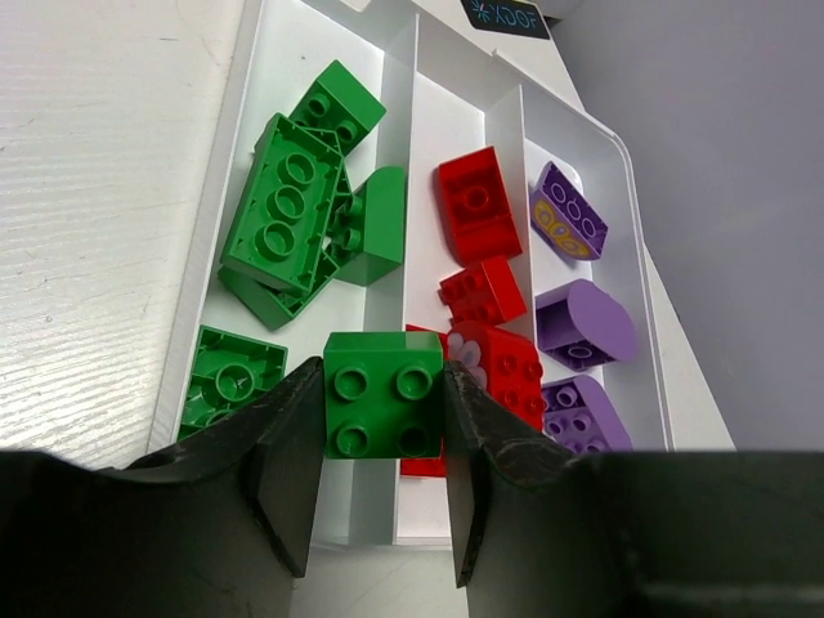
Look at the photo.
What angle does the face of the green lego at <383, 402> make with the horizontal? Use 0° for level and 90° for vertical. 45 degrees
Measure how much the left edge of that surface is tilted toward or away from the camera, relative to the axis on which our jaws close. 0 degrees
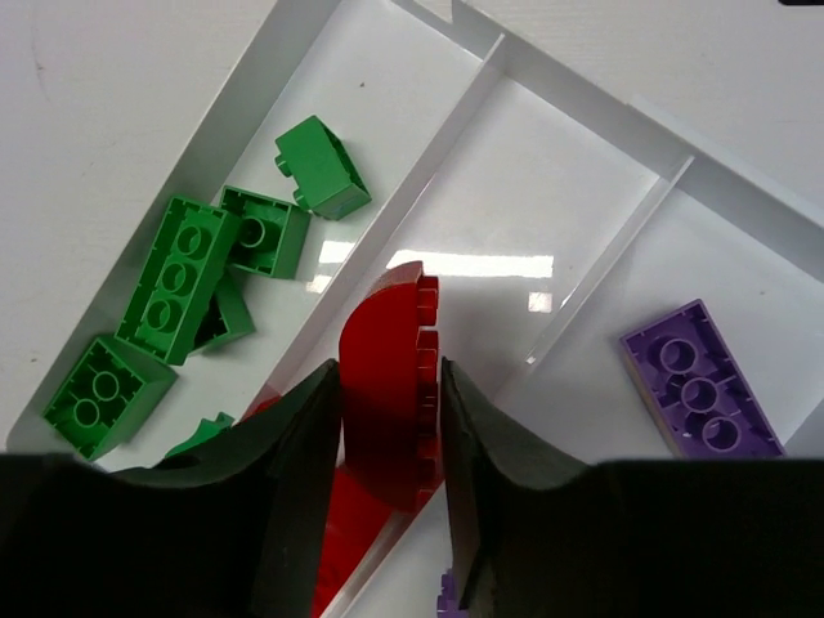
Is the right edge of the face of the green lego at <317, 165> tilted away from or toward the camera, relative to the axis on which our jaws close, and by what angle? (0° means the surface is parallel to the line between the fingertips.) 9 degrees toward
